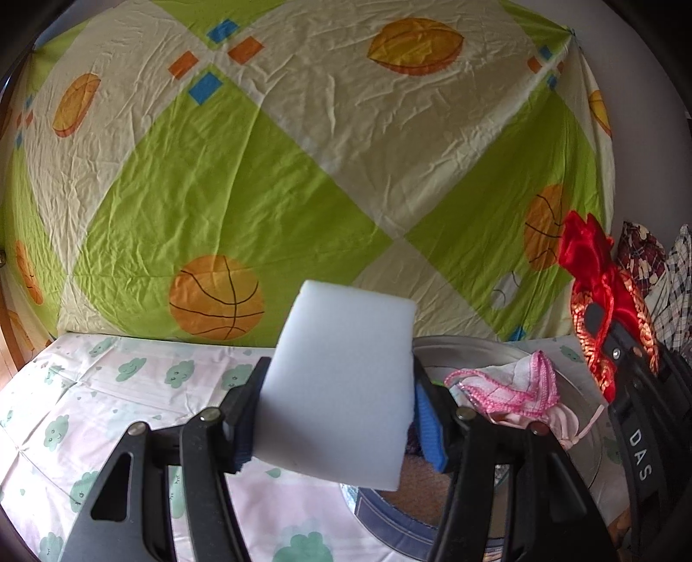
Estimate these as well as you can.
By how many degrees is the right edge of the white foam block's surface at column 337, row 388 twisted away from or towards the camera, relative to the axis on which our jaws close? Away by 1 deg.
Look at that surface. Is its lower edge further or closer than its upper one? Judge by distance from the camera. Closer.
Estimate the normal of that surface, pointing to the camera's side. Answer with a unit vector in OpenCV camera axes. x=0.06, y=-0.69, z=-0.73
